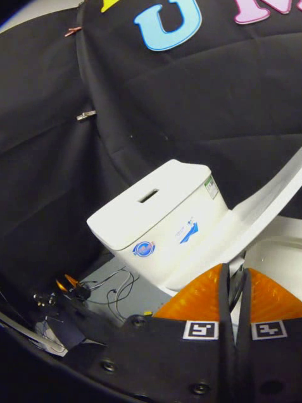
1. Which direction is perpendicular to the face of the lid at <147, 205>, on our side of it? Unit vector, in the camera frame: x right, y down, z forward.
(-0.37, -0.75, -0.54)
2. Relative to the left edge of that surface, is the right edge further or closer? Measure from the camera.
closer
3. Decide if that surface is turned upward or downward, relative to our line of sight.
up
